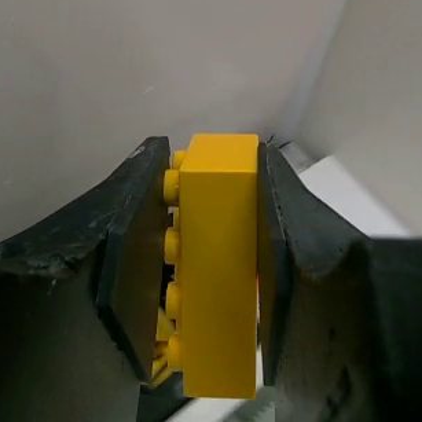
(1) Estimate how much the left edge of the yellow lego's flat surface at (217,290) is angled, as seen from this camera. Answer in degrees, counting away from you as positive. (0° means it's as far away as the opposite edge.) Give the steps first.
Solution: Normal (right, down, forward): [-0.12, 0.30, -0.95]
Result: 7
